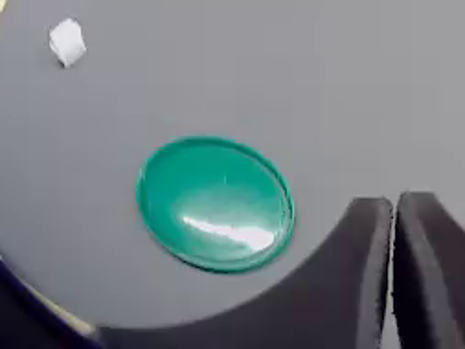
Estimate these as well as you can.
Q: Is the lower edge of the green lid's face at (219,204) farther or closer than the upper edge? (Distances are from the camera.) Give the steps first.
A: Normal (right, down, forward): (-0.17, -0.49, -0.85)
Result: Closer.
